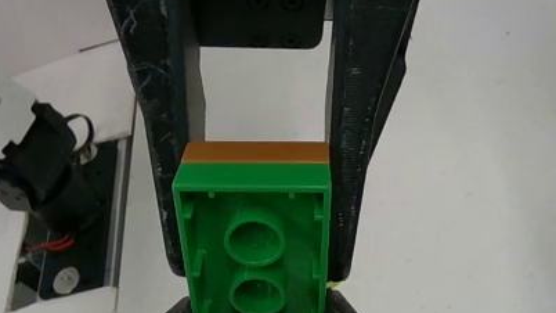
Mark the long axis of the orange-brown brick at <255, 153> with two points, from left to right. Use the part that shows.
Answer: <181, 152> and <328, 154>
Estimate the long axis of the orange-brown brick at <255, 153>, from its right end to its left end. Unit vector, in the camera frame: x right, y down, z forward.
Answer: (-1.00, -0.01, -0.01)
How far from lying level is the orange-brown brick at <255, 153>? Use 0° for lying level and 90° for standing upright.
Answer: 18°.
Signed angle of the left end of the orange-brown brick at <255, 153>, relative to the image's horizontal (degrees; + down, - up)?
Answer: -1
